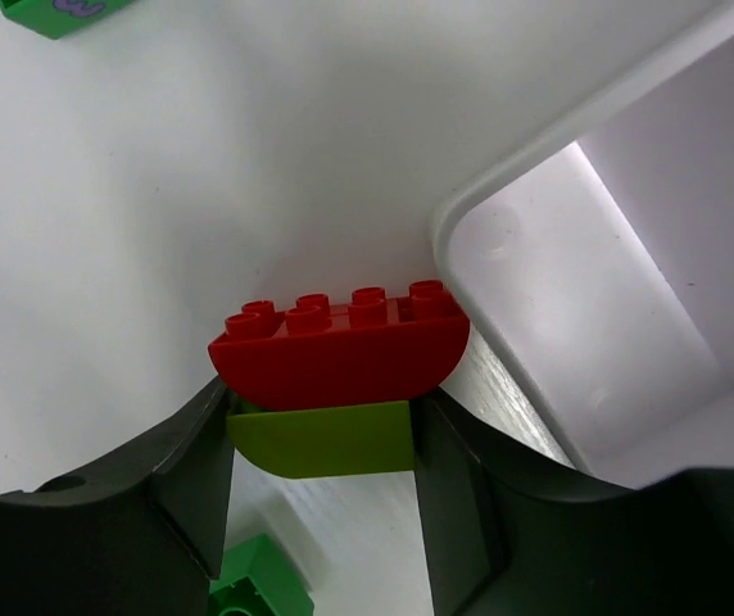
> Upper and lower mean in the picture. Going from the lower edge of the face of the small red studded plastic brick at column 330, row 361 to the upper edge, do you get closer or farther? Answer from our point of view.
closer
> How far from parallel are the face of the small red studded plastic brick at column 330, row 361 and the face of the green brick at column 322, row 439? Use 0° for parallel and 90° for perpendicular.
1 degree
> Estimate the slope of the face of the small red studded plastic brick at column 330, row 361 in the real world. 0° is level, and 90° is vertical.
8 degrees
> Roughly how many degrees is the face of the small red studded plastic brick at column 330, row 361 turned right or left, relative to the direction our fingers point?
7 degrees left
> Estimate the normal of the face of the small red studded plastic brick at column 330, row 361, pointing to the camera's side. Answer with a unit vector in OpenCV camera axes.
(-0.03, 0.33, -0.94)
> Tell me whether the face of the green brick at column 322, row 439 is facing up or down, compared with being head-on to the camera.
down
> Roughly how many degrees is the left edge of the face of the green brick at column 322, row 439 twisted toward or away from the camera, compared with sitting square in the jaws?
6 degrees away
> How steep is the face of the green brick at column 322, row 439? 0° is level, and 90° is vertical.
9 degrees
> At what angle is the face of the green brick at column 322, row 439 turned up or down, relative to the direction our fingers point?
29 degrees up
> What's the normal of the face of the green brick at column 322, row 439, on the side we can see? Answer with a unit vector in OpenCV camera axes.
(-0.03, 0.33, -0.94)
